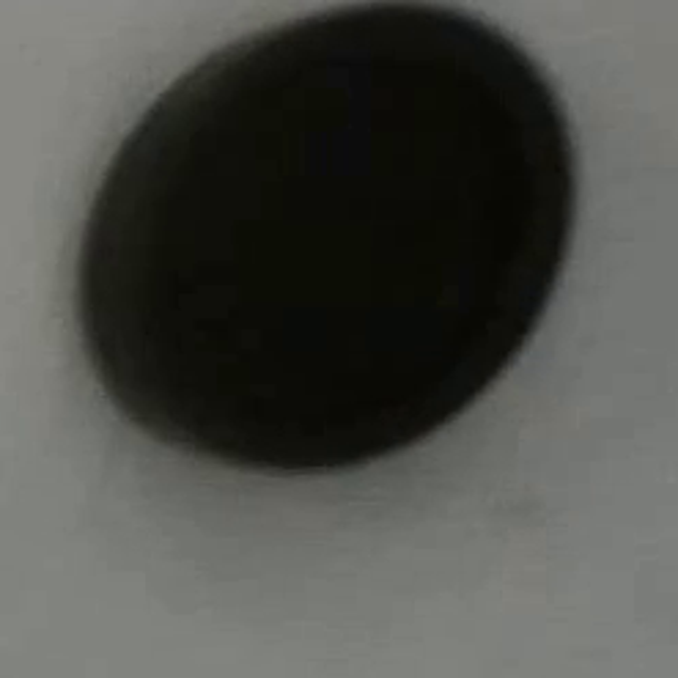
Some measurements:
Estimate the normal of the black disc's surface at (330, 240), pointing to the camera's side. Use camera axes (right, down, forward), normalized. x=0.46, y=0.07, z=-0.88
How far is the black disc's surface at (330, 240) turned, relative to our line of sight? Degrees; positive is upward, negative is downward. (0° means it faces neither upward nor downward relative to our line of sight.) -2
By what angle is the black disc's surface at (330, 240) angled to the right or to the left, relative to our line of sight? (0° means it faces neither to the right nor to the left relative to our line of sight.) 27 degrees to the right
